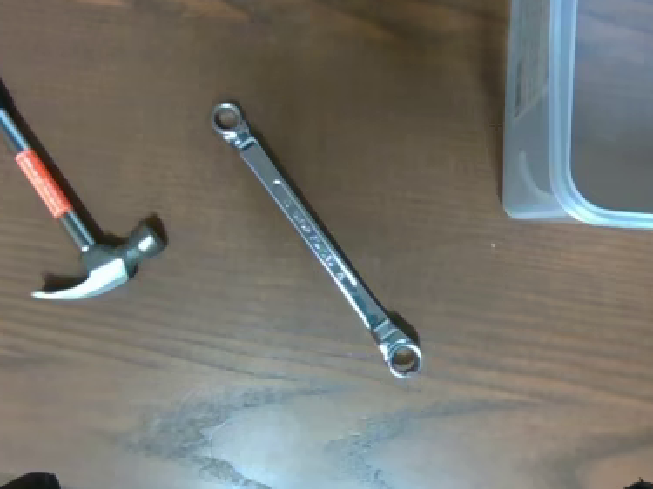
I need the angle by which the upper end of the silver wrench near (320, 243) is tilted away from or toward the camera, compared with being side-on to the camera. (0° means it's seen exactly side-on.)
Away by 2°.
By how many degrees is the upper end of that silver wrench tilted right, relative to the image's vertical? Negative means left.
-37
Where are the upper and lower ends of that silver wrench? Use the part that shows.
(216, 106) and (417, 373)
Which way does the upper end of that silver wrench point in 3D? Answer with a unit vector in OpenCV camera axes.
[-0.60, -0.80, 0.03]
